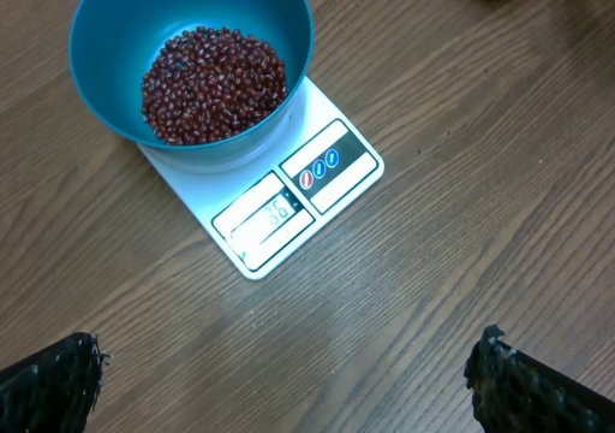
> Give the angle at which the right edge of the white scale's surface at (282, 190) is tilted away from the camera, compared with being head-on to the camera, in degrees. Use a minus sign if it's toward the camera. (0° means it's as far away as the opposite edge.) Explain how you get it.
Normal (right, down, forward): x=0.10, y=-0.14, z=-0.98
Result: 2
